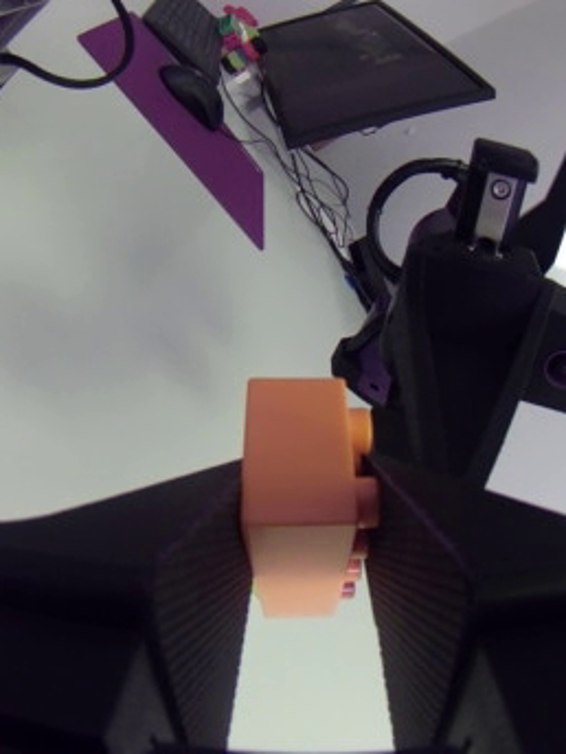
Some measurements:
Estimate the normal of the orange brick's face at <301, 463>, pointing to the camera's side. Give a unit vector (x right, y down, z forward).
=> x=-0.03, y=-0.54, z=-0.84
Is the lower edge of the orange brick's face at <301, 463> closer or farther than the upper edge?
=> closer
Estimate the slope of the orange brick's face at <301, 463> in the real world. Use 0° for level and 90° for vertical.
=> 58°
